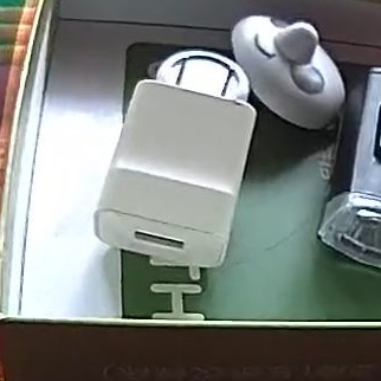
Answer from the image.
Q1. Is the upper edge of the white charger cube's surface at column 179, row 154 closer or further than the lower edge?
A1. Further

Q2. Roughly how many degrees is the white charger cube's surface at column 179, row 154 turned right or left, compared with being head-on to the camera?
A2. 7 degrees right

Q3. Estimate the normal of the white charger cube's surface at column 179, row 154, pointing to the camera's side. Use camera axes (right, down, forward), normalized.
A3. (0.11, -0.46, -0.88)

